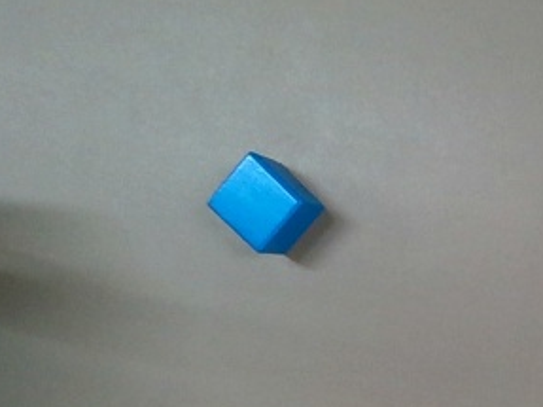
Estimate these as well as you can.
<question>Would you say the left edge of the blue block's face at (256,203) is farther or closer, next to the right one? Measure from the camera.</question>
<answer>Farther.</answer>
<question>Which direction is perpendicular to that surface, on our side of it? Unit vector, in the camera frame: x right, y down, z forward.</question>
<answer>[-0.36, -0.09, -0.93]</answer>
